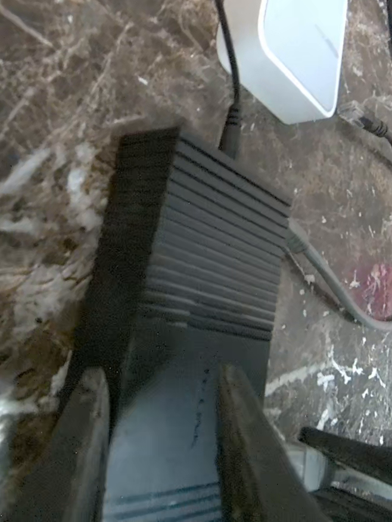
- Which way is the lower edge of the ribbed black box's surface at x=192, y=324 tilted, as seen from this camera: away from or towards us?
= away
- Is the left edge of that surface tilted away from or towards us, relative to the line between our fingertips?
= towards
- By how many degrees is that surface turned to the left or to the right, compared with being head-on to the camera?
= right by 46 degrees
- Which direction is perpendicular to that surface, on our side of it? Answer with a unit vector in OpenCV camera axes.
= x=0.71, y=0.10, z=-0.70
